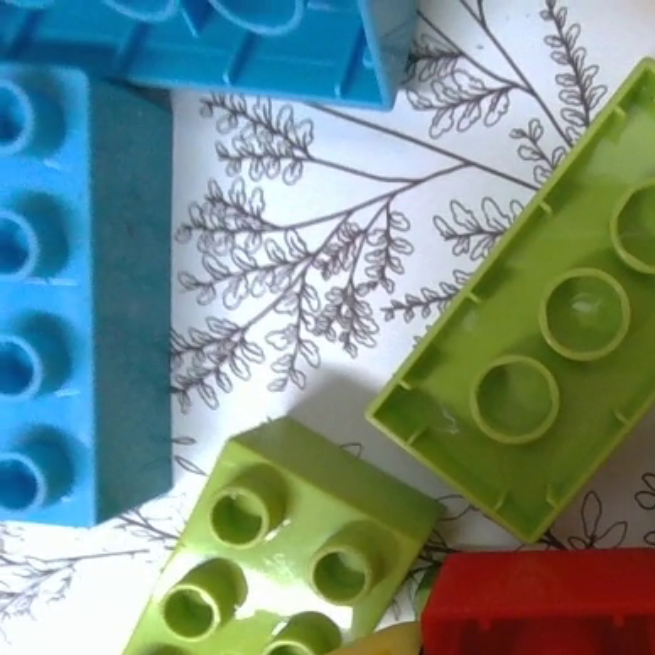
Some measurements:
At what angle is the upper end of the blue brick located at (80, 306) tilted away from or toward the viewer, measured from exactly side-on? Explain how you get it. Ends: upper (92, 74); lower (70, 527)
Axis, lower to upper (right, down, forward): x=0.11, y=-0.99, z=-0.04
Result: toward the viewer by 3°
